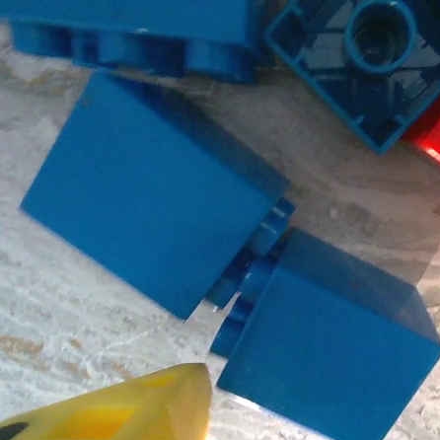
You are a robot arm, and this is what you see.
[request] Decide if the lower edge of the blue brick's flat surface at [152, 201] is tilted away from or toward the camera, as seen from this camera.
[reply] away from the camera
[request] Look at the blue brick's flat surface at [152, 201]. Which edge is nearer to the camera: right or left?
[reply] the right edge
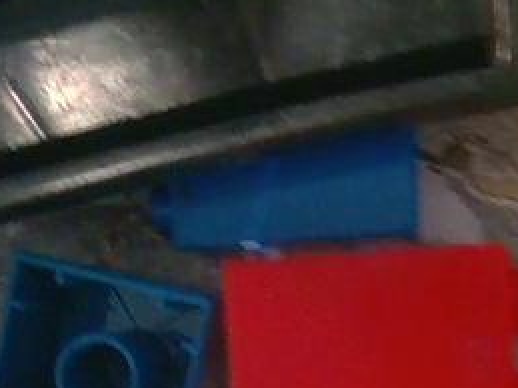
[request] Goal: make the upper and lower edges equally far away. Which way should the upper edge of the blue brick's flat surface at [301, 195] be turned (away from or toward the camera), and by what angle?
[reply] turn it 5 degrees toward the camera
